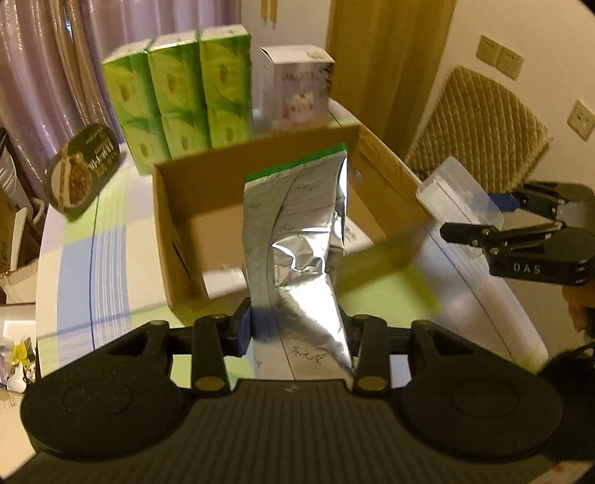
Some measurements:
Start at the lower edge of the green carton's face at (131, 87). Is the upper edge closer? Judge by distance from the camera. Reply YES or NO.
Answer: YES
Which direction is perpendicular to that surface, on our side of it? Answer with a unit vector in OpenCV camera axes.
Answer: [0.25, 0.82, -0.52]
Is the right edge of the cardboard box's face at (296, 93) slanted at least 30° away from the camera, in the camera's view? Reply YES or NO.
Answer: NO
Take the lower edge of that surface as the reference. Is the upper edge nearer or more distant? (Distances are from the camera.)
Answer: Nearer
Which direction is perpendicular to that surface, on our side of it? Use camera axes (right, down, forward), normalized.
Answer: [0.31, 0.79, -0.53]
